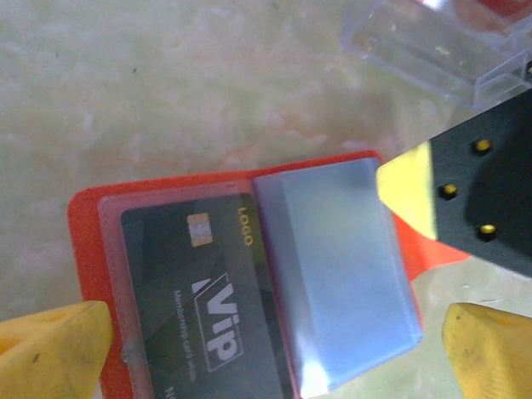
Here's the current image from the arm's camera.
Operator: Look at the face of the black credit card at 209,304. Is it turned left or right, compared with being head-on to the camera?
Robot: Right
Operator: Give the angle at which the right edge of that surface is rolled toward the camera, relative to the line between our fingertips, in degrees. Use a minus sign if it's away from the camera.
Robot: -39
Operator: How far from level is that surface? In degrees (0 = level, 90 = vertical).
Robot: 18 deg
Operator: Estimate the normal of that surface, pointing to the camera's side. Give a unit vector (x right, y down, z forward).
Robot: x=0.60, y=-0.17, z=-0.78
